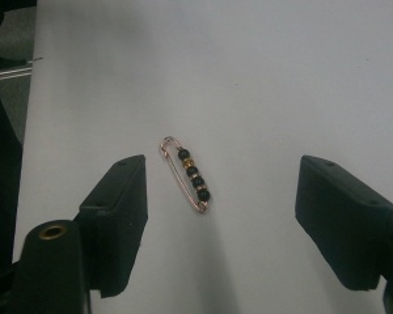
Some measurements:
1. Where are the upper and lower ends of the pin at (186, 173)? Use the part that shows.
(166, 137) and (207, 210)
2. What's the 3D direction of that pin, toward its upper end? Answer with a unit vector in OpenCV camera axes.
x=-0.45, y=-0.74, z=0.49
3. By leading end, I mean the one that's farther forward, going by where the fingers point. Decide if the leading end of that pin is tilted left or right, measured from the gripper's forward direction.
left
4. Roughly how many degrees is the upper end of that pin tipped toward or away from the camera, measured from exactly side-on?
28 deg away
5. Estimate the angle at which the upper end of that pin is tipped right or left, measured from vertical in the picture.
29 deg left
